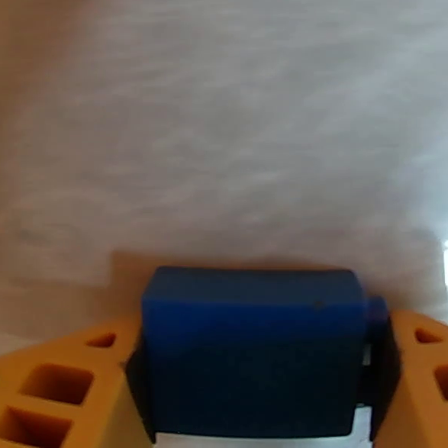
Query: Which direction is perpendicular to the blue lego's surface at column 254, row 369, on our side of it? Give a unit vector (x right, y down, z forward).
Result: (-0.07, 0.25, -0.96)
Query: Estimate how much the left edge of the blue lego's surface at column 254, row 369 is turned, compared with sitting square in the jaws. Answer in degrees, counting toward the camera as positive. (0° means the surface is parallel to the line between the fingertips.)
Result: -4
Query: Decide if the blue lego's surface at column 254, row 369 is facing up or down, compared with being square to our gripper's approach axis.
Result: Up.
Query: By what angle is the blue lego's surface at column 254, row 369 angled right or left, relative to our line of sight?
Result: 1 deg left.
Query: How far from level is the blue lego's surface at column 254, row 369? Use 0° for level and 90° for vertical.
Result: 3 deg.
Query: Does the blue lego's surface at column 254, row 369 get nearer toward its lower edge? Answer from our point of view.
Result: No.
